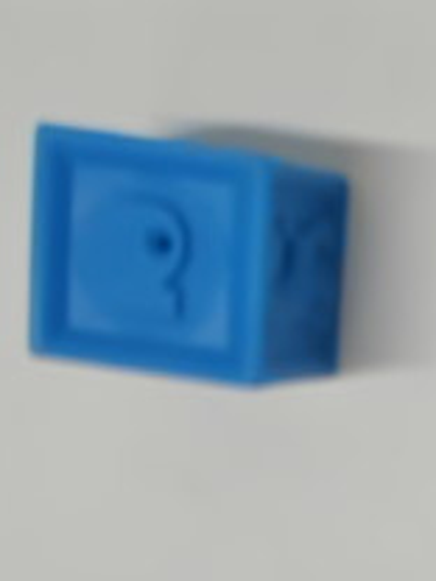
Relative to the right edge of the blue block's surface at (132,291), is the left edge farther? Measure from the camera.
Yes
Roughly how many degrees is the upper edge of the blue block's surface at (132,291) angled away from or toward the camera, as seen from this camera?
Away by 1°
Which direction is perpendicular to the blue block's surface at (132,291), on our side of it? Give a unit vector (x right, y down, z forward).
x=-0.47, y=-0.02, z=-0.88
